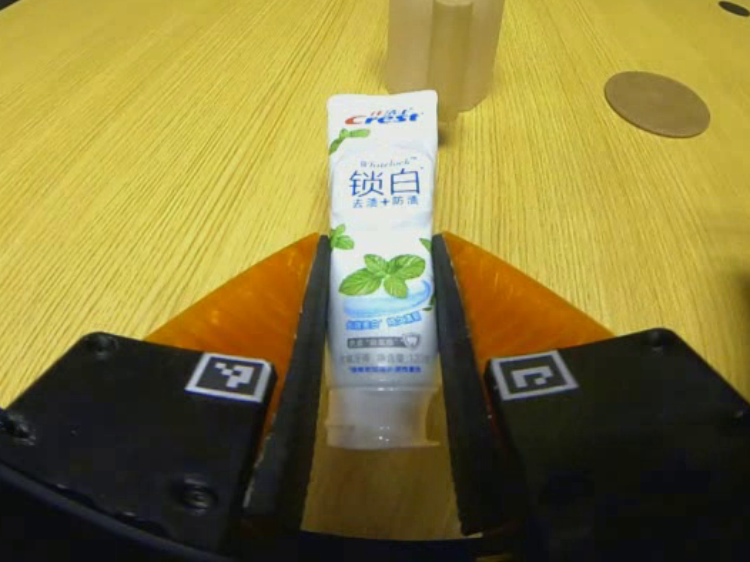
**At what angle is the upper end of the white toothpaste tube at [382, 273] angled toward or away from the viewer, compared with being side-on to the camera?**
Away by 6°.

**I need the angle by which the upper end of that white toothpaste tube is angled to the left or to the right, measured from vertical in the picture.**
0°.

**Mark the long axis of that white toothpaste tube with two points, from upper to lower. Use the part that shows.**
[383, 89] and [382, 450]

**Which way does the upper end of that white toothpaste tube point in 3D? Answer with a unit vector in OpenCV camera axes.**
(0.01, -1.00, 0.07)

